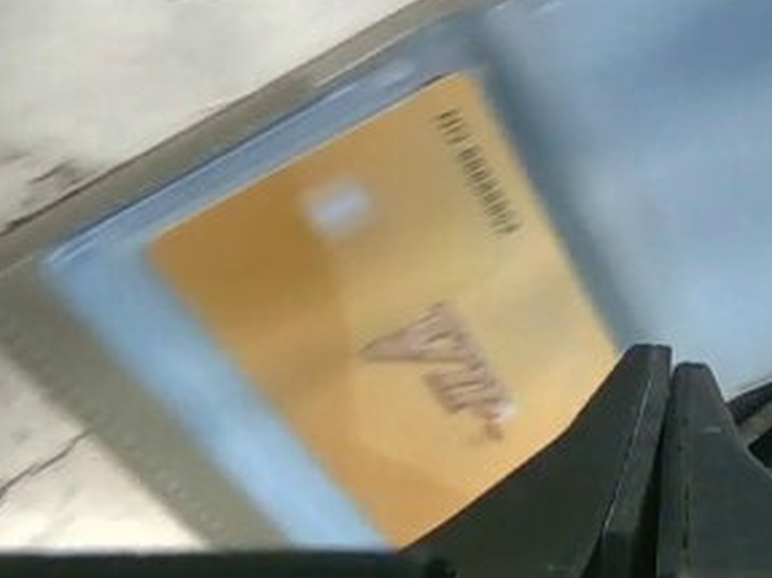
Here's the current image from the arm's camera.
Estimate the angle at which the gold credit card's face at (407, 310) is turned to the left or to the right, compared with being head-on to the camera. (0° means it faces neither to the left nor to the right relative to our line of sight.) right by 14 degrees
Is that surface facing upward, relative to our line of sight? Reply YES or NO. NO
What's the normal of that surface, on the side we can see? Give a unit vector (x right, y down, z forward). (0.20, 0.48, -0.86)
